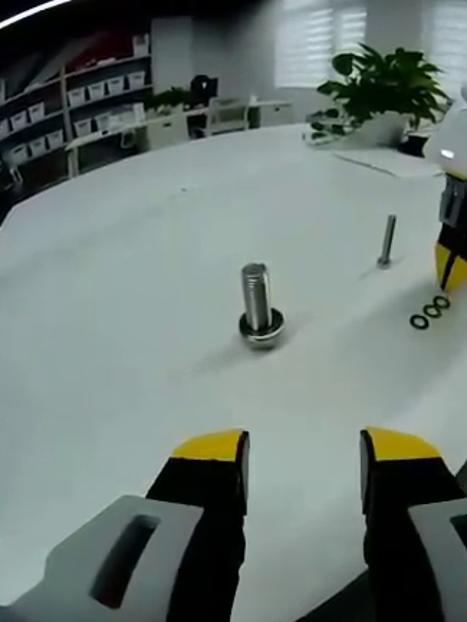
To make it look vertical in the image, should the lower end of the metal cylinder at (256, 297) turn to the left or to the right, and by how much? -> Turn it to the left by 5 degrees
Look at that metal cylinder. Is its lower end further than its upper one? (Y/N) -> Y
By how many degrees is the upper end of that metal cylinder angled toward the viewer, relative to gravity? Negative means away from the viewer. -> -4
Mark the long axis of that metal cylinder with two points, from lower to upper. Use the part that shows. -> (259, 330) and (253, 263)
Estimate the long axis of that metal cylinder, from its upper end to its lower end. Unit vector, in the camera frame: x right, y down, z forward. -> x=0.12, y=0.78, z=0.62
